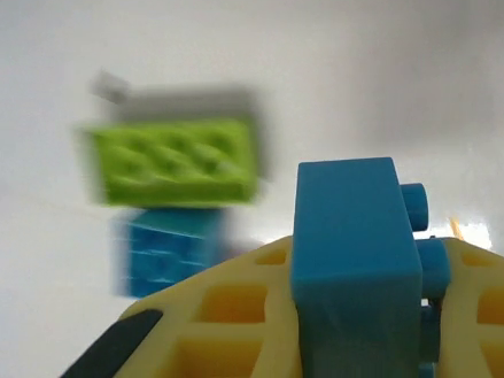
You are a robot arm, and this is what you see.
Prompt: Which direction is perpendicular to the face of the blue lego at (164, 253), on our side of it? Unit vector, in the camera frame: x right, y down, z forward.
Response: (-0.35, 0.33, -0.87)

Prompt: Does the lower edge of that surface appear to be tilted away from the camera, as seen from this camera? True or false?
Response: True.

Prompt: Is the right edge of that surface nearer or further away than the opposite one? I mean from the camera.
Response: Nearer.

